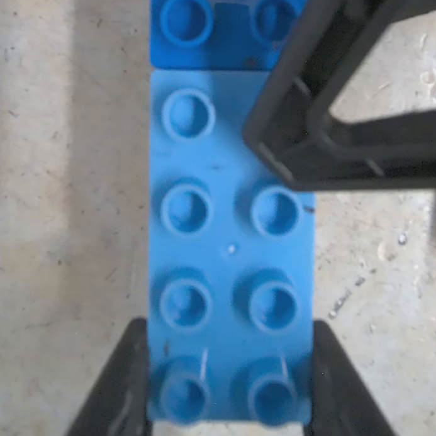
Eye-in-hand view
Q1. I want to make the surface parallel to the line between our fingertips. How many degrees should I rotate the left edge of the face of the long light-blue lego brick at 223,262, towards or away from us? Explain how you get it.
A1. Normal (right, down, forward): [-0.07, 0.28, -0.96]
Line between the fingertips: [1.00, 0.00, 0.00]
Result: turn it 4 degrees towards us

